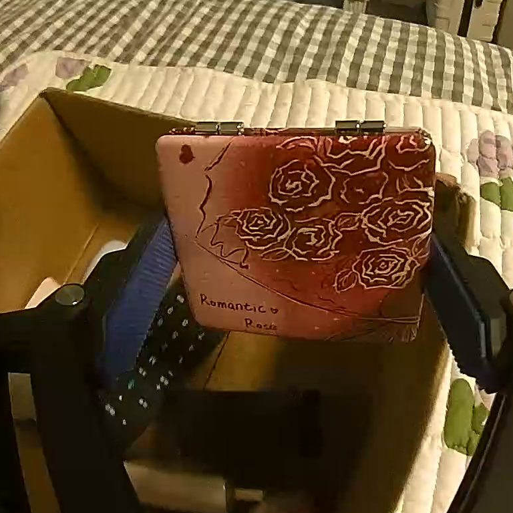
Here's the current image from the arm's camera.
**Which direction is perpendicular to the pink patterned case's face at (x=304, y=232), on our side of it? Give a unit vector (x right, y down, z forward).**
(-0.22, 0.52, -0.82)

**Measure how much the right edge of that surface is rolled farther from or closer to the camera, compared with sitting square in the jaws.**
8 degrees closer.

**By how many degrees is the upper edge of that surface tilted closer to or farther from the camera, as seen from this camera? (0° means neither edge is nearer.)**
29 degrees closer.

